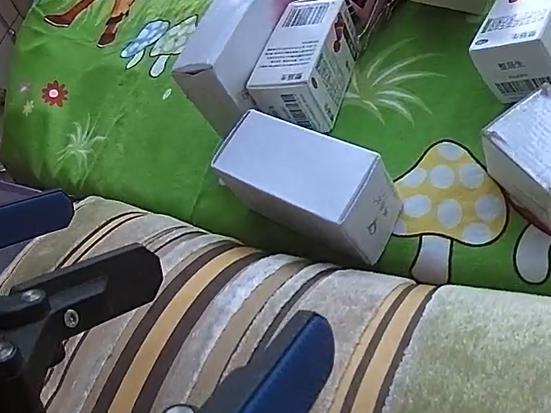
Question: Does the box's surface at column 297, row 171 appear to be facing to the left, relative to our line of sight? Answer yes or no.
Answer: Yes.

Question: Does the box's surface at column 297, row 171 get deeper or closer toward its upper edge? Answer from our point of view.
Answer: Deeper.

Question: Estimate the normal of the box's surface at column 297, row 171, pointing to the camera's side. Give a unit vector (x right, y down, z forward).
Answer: [-0.47, -0.45, -0.75]

